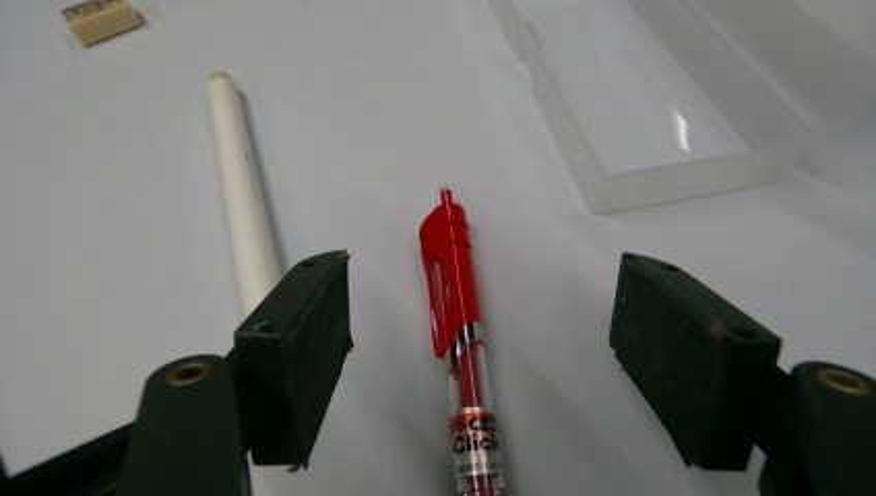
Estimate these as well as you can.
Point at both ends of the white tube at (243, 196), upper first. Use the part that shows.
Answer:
(219, 73) and (266, 309)
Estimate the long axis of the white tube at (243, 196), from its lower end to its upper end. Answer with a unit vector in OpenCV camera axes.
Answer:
[-0.37, -0.77, 0.52]
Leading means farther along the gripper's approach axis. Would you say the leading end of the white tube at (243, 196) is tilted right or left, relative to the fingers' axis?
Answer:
left
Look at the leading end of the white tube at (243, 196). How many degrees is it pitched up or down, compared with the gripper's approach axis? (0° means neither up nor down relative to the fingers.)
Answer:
38° up
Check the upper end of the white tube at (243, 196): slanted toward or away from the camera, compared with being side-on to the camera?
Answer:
away
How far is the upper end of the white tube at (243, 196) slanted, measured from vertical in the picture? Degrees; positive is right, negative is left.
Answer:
-11
